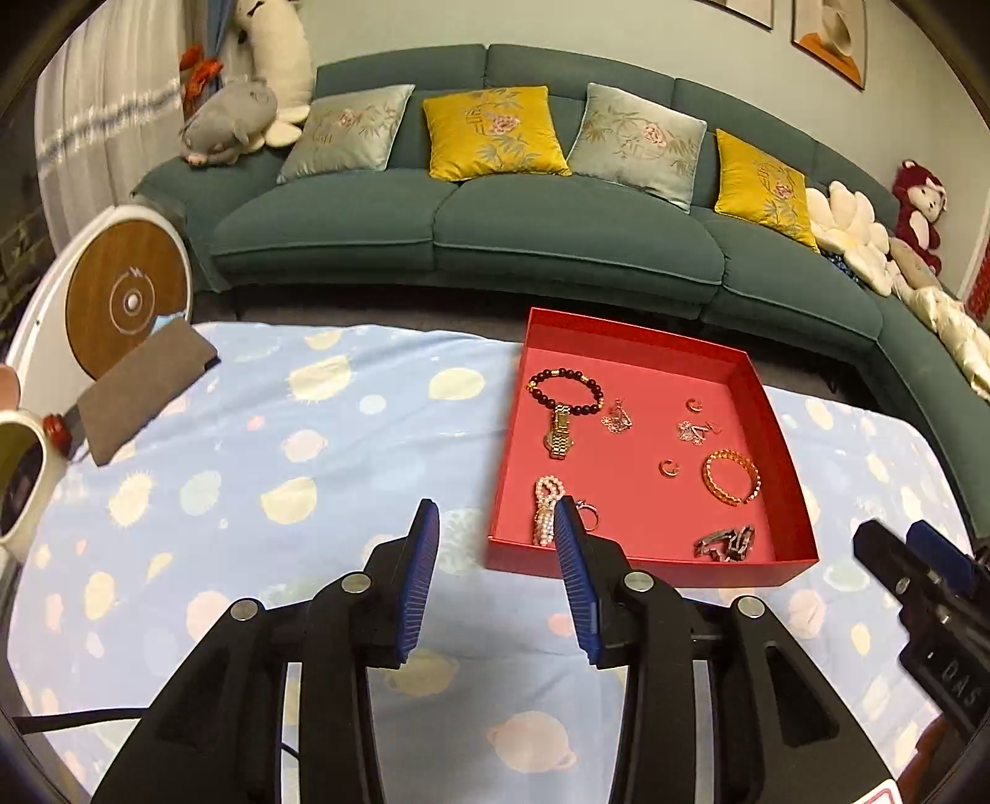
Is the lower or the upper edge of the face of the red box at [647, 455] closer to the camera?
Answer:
The lower edge
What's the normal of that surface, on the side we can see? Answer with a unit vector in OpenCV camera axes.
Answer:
[0.05, -0.69, -0.72]
